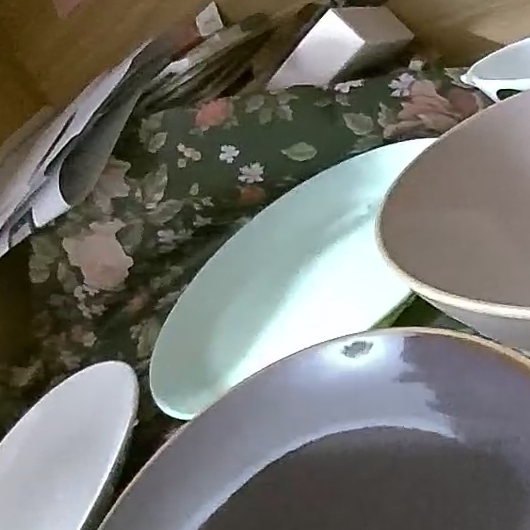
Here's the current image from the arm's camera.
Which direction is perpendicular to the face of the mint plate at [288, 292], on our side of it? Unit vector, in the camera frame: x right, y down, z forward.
x=-0.58, y=-0.73, z=-0.37
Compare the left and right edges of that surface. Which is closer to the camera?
Right
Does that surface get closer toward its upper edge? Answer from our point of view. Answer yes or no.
No
